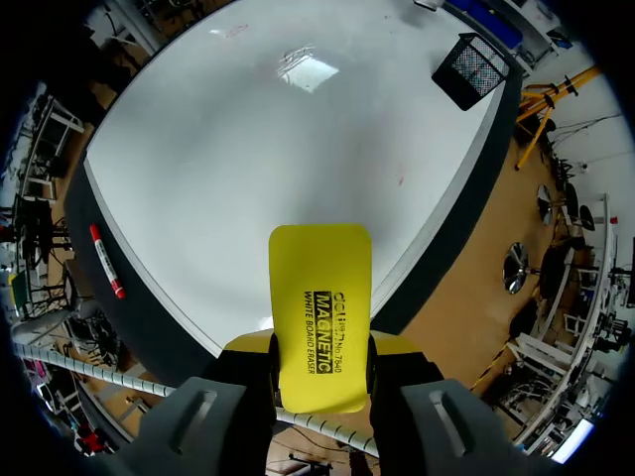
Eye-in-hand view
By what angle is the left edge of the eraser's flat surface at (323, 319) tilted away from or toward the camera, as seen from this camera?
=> 0°
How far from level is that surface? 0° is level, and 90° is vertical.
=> 6°
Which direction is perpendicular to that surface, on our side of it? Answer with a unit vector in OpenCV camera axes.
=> (-0.04, -0.09, -0.99)
